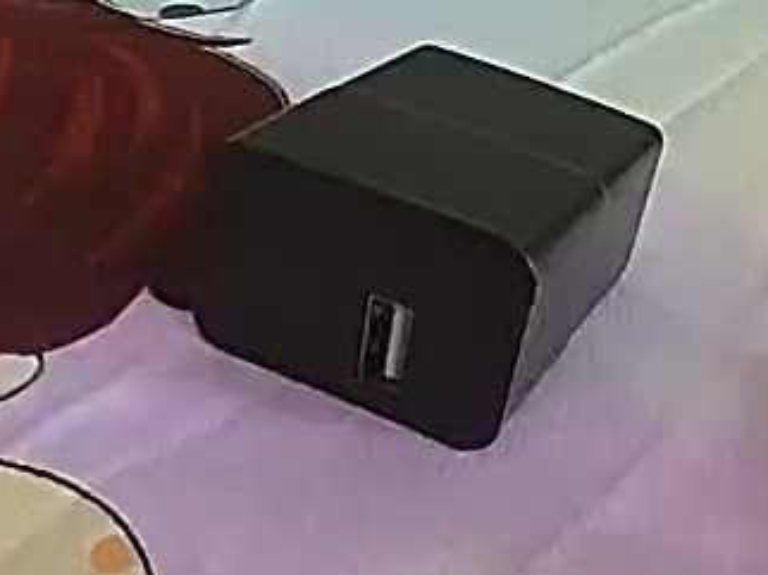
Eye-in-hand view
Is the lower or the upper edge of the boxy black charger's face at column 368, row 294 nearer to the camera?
Upper

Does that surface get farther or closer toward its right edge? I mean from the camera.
Closer

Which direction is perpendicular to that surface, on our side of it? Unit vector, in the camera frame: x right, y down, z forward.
(-0.45, 0.37, -0.81)

